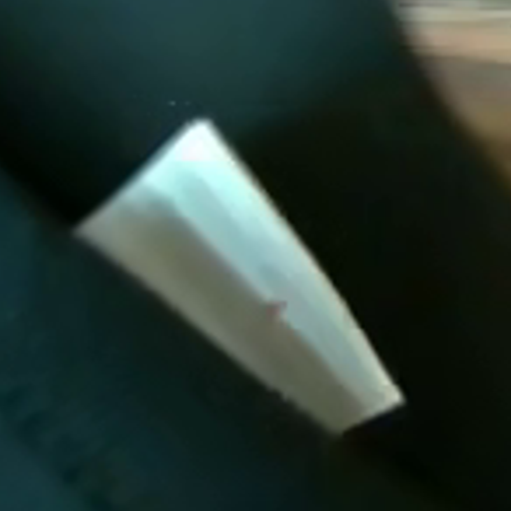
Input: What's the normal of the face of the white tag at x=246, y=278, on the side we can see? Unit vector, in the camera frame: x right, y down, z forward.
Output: [-0.30, 0.18, -0.94]
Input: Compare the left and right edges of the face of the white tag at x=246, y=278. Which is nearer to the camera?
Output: right
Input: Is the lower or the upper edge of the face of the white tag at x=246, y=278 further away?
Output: lower
